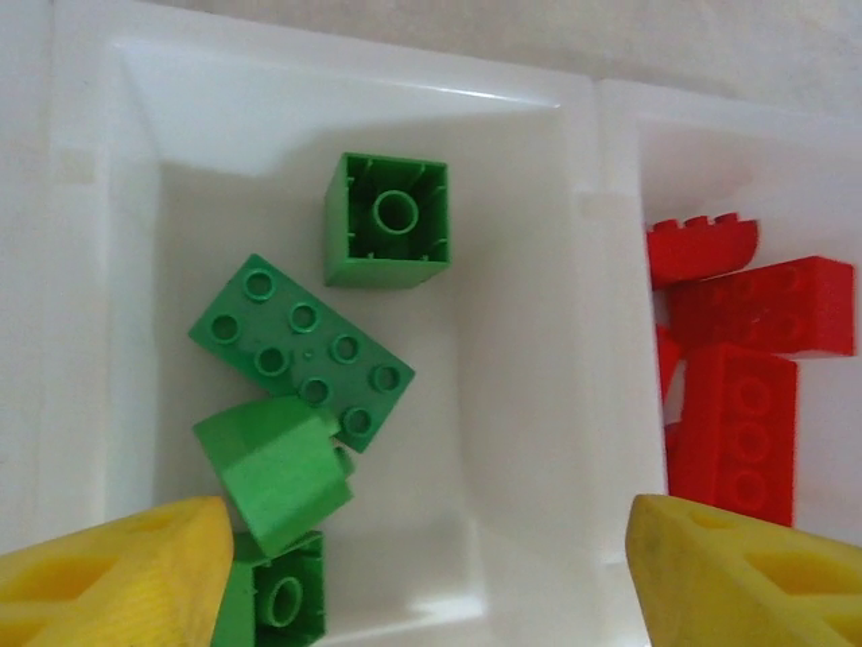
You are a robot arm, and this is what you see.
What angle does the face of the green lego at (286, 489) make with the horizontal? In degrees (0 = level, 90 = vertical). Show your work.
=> Normal (right, down, forward): x=0.63, y=0.25, z=-0.74
Up: x=0.32, y=-0.12, z=-0.94
Result: 30°
